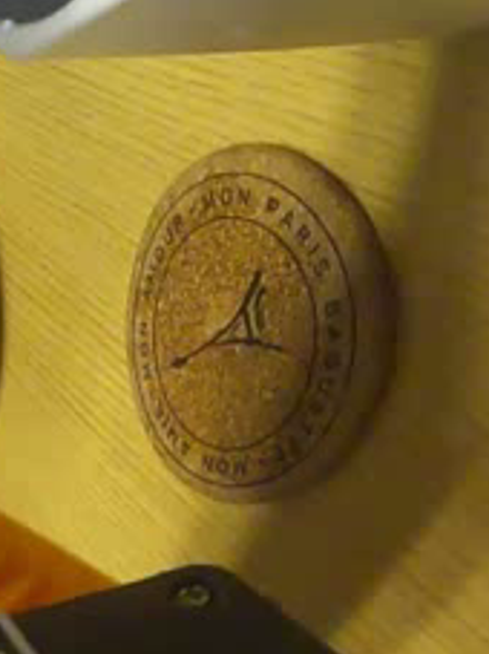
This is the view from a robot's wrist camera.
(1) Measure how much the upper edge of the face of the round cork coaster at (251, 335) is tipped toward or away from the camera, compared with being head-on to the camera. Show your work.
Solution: Normal (right, down, forward): (-0.75, 0.12, -0.66)
Result: Toward by 11°.
